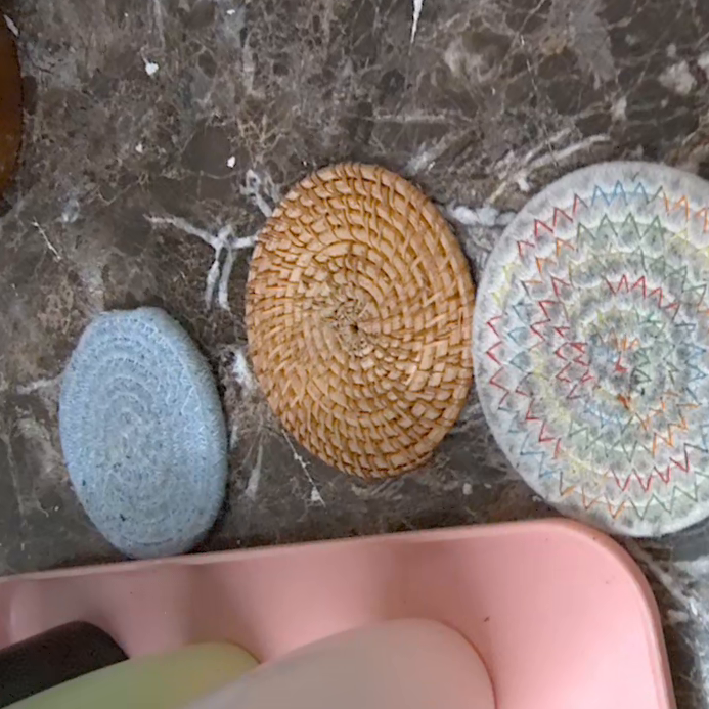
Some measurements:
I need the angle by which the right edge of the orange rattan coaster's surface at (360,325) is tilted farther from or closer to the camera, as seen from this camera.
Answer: 44° closer to the camera
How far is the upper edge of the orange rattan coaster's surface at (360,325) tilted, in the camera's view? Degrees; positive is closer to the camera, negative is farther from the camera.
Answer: 5
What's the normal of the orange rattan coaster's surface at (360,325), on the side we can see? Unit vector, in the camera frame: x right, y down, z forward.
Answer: x=-0.69, y=0.10, z=-0.71
